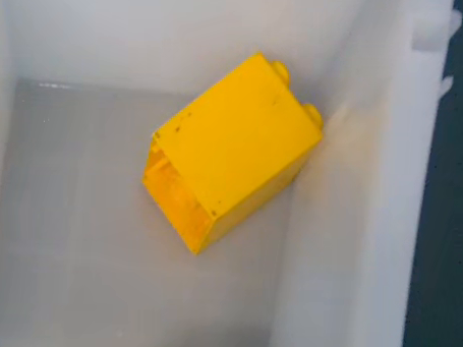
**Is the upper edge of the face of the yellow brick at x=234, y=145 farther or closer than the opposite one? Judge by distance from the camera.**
farther

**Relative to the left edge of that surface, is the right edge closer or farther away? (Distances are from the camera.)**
farther away

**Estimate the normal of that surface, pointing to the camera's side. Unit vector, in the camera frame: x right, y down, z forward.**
[0.20, -0.40, -0.90]

